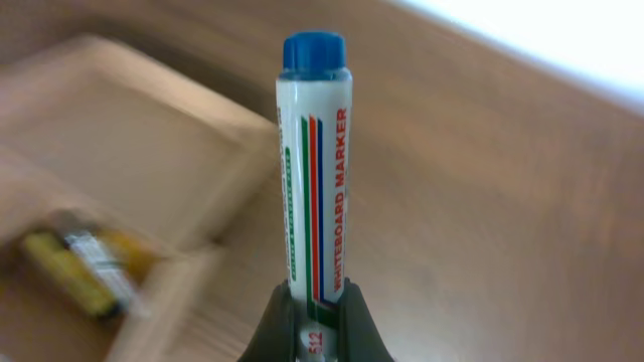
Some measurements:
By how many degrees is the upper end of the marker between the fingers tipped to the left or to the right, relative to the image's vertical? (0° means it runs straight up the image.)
1 degree left
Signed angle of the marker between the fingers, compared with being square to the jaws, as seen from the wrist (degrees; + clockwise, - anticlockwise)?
-1
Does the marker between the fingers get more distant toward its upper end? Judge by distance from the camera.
no
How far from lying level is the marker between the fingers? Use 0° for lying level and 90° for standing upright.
24 degrees
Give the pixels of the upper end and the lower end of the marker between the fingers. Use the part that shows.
x=313, y=32 and x=318, y=361
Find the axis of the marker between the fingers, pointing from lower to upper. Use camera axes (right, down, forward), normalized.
[-0.01, -0.94, -0.34]
